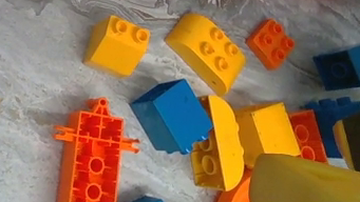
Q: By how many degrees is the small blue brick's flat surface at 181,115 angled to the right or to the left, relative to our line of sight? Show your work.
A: Normal (right, down, forward): x=0.56, y=-0.08, z=-0.83
Result: 34 degrees right.
